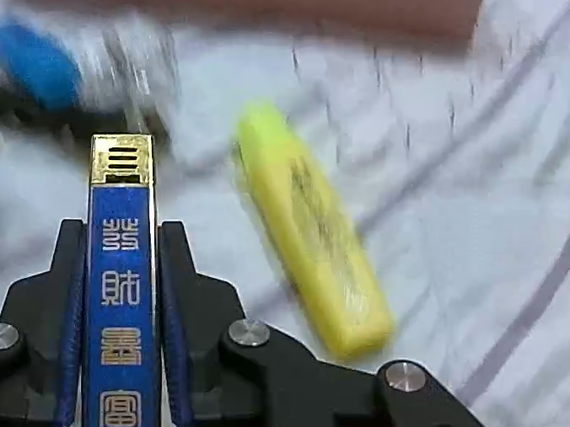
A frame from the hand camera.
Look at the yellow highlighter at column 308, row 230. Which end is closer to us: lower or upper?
lower

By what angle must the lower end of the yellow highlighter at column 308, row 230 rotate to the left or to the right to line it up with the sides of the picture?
turn it left by 26 degrees

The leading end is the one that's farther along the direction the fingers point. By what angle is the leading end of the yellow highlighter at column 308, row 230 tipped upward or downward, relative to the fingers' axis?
up by 26 degrees

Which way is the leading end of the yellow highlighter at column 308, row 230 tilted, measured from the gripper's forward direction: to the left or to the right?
left

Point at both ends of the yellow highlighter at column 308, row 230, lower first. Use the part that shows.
column 366, row 353 and column 245, row 108

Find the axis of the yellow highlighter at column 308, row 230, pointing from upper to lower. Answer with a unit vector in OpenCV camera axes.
x=0.38, y=0.77, z=-0.51

